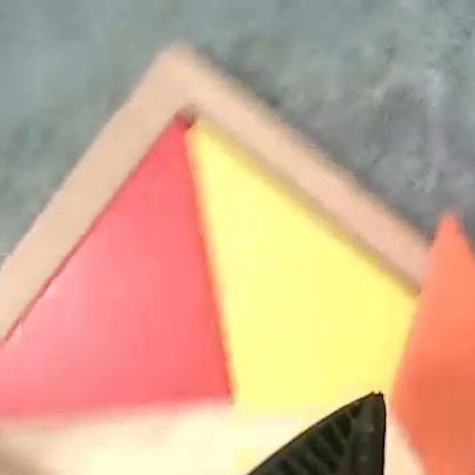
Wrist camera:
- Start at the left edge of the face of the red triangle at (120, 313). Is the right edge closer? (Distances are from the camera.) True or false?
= true
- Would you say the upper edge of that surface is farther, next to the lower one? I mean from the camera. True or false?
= false
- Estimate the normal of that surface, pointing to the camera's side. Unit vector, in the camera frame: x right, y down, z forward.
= [-0.18, 0.14, -0.97]
